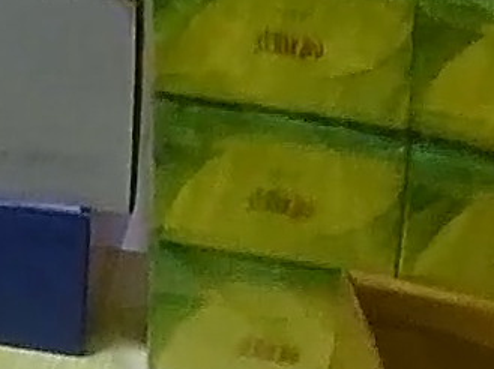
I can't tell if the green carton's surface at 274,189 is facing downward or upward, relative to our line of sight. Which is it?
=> down
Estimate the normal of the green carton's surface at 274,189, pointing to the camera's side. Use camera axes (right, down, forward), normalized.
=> x=-0.02, y=0.21, z=-0.98
